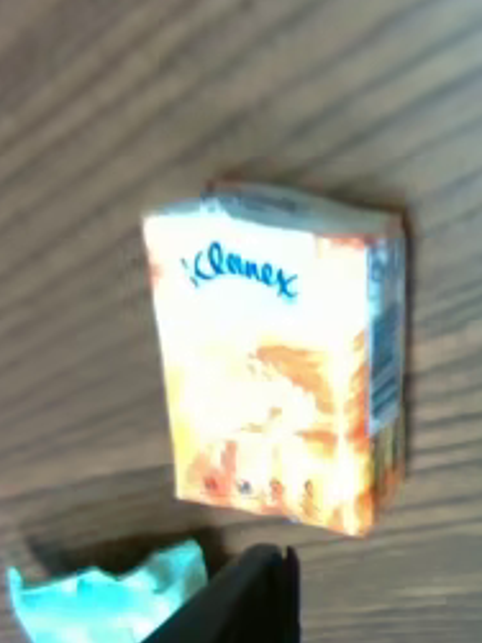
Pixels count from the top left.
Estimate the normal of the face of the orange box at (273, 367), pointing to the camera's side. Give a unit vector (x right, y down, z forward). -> [-0.48, 0.38, -0.79]
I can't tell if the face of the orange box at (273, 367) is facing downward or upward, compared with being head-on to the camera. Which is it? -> Down.
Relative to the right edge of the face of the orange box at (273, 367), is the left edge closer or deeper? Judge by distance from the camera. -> Deeper.
